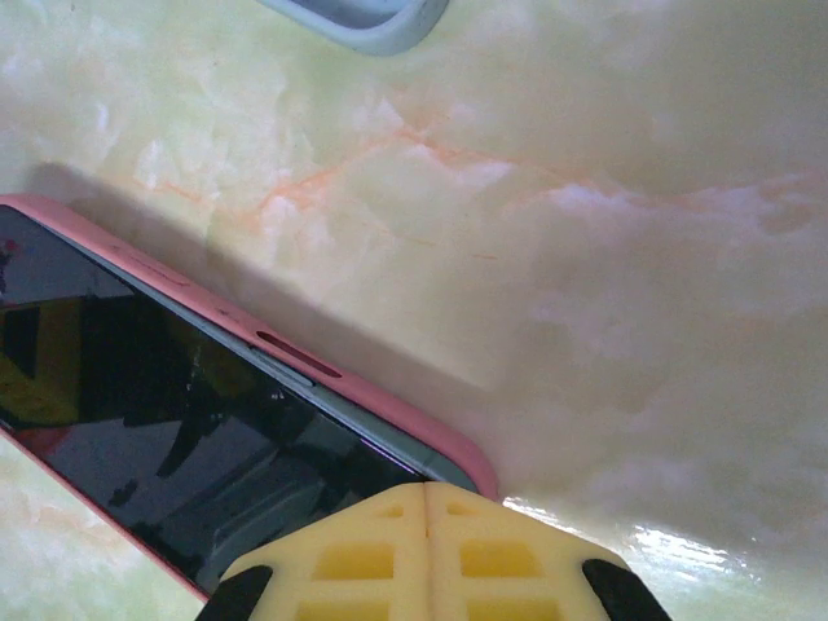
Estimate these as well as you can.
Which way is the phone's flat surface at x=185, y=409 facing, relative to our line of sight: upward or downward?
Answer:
Down
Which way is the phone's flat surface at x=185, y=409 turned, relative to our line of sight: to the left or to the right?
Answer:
Left
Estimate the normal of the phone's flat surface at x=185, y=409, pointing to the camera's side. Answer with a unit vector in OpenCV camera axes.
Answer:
(-0.36, 0.17, -0.92)
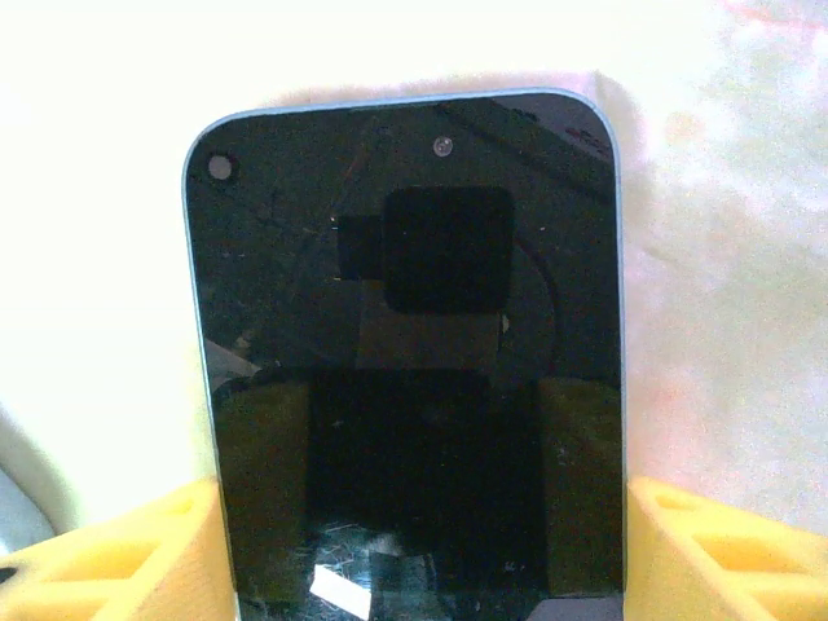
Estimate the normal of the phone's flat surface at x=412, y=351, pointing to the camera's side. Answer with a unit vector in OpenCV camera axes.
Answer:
(-0.01, 0.11, -0.99)
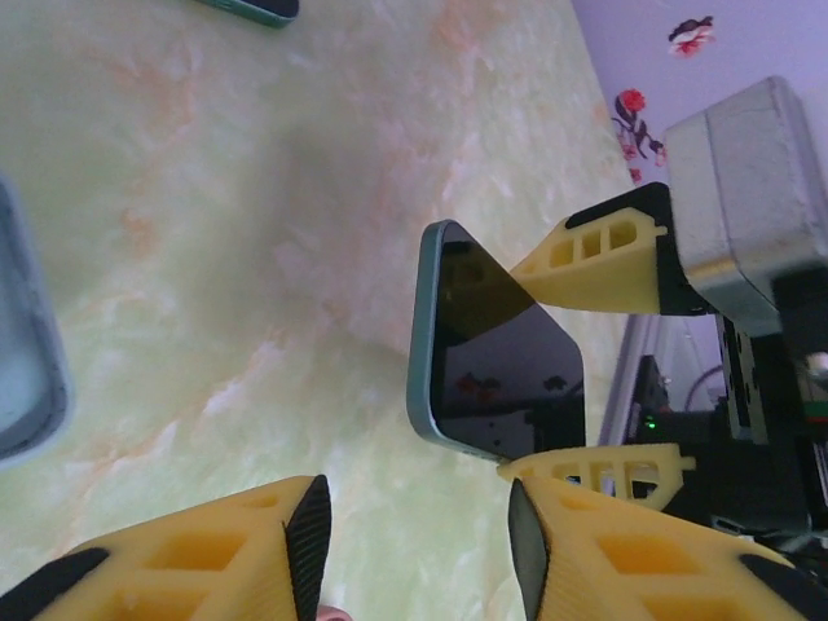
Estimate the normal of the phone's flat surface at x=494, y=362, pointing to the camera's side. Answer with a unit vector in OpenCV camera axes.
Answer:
(0.82, -0.15, -0.55)
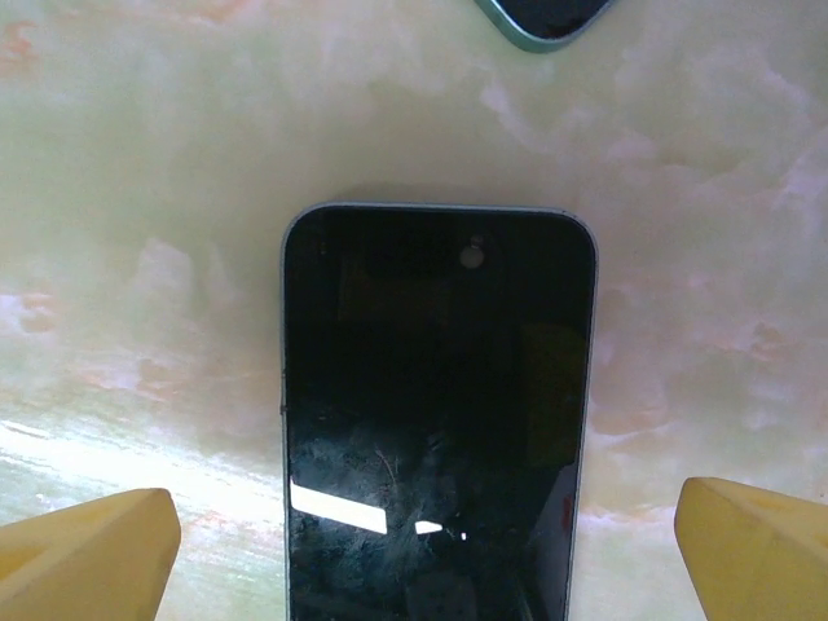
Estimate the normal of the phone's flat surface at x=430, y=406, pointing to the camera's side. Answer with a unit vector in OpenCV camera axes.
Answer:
(0.06, 0.19, -0.98)
